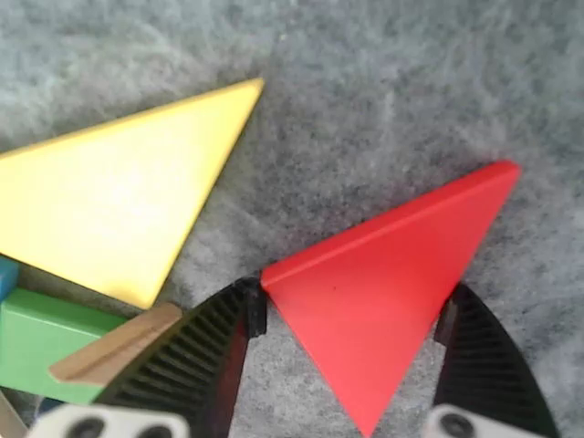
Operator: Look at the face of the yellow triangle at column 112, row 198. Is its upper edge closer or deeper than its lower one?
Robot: closer
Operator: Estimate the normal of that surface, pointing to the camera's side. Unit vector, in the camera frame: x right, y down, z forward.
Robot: x=-0.02, y=0.43, z=-0.90
